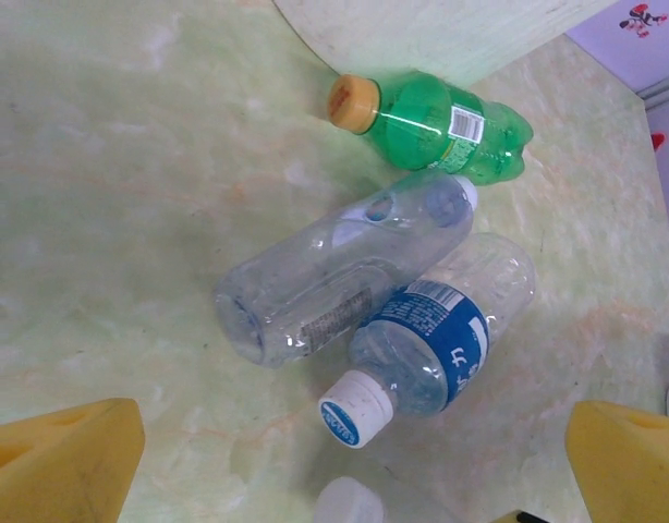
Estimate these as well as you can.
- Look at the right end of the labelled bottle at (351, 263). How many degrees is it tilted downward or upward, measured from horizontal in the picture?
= 33° up
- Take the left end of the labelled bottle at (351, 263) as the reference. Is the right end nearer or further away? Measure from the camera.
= Further away
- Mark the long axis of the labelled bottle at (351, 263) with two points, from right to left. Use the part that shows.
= (473, 185) and (230, 341)
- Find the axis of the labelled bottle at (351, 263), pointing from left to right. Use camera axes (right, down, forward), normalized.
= x=0.69, y=-0.42, z=0.59
